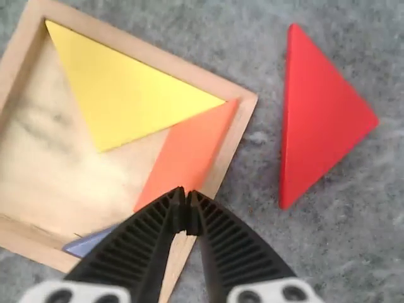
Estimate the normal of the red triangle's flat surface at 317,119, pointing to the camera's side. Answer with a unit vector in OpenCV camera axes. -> (0.03, 0.04, -1.00)
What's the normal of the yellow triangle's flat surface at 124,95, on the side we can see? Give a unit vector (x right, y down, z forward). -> (0.04, 0.03, -1.00)
